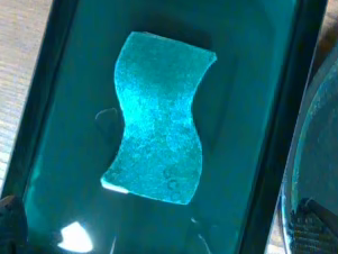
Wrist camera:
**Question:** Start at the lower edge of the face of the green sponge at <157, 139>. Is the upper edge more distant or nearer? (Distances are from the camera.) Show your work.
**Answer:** Normal (right, down, forward): x=0.05, y=0.12, z=-0.99
Result: Nearer.

